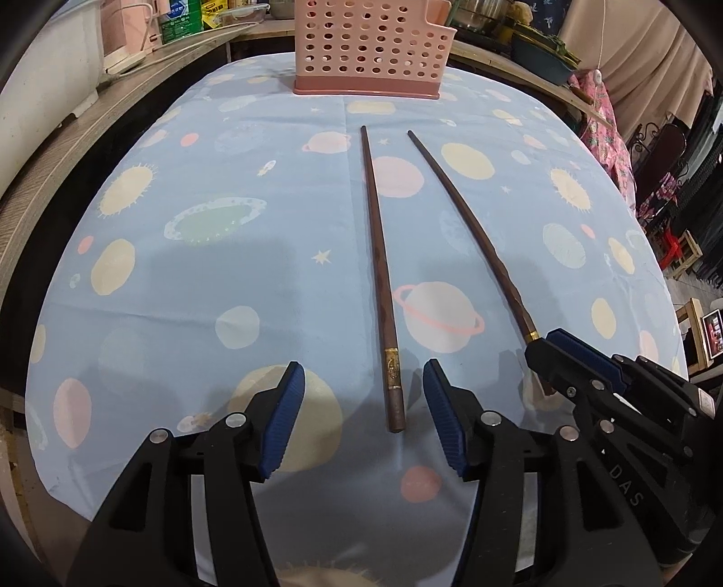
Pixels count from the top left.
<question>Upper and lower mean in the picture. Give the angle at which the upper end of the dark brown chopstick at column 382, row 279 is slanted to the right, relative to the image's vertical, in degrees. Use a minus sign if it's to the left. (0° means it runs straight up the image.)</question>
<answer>-6</answer>
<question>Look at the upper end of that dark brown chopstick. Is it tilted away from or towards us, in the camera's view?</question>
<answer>away</answer>
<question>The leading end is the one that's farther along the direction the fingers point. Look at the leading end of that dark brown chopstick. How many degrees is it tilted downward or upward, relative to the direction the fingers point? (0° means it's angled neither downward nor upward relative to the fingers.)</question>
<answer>48° up</answer>
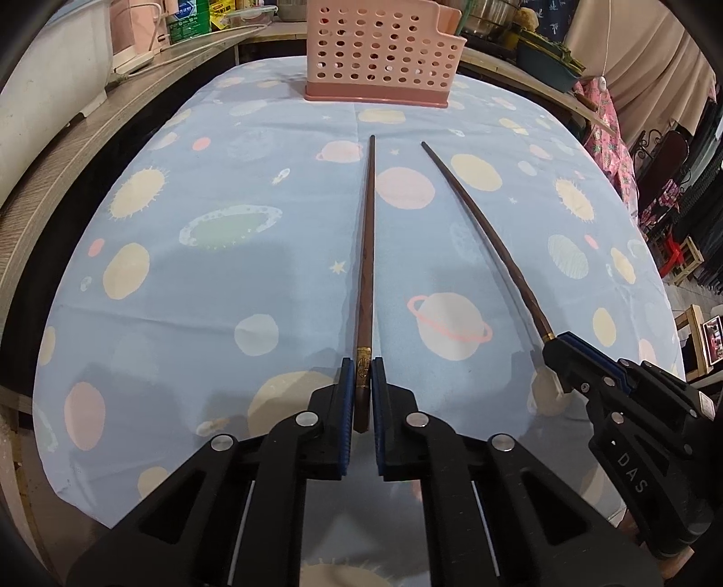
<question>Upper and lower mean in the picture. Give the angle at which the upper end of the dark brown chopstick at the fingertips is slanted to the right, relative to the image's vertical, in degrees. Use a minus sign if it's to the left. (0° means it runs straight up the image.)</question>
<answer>2</answer>
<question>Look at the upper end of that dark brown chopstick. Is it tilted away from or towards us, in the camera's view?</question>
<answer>away</answer>
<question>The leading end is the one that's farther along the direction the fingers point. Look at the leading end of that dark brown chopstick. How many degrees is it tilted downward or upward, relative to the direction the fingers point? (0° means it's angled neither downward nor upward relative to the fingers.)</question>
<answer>44° up</answer>
